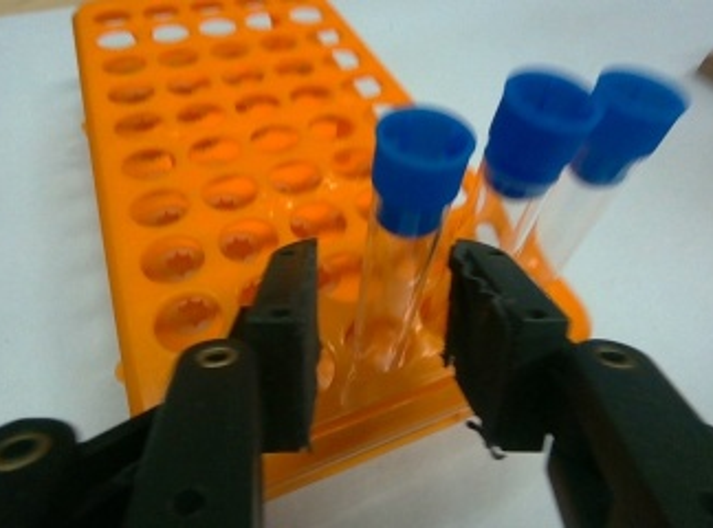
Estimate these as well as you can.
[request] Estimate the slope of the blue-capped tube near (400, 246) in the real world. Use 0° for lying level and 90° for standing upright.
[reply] 89°.
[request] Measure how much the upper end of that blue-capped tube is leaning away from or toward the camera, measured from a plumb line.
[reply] 1° away from the camera.
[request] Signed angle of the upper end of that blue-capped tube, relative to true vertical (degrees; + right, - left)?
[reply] -1
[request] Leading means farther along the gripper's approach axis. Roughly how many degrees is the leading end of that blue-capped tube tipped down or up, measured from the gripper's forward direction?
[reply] 56° down.
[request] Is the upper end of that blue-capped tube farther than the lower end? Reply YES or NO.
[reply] NO
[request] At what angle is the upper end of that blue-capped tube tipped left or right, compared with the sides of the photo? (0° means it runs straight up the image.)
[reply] 12° right.
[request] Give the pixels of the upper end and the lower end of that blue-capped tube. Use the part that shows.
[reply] (430, 109) and (372, 379)
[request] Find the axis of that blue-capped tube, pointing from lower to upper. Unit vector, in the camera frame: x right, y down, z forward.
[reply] x=0.07, y=-0.63, z=-0.78
